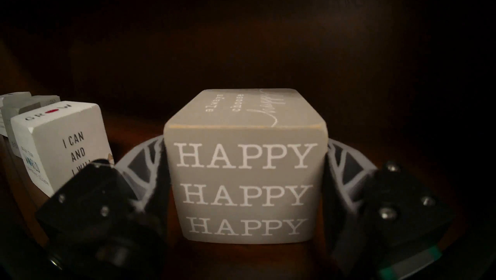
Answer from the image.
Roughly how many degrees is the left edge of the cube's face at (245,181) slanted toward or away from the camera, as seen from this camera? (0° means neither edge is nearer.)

Away from the camera by 2°

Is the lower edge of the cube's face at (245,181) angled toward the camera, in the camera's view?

No

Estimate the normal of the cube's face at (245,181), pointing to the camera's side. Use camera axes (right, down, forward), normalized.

(-0.02, 0.46, -0.89)

